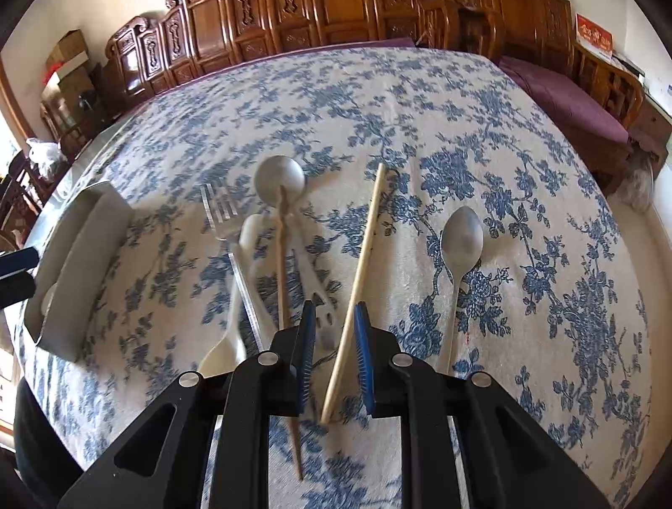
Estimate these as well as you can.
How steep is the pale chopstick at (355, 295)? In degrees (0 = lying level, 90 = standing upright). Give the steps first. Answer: Ends: upper (382, 163); lower (323, 425)
Axis, lower to upper (right, down, forward): [0.23, -0.85, 0.47]
Up: [-0.14, -0.52, -0.84]
Result: 1 degree
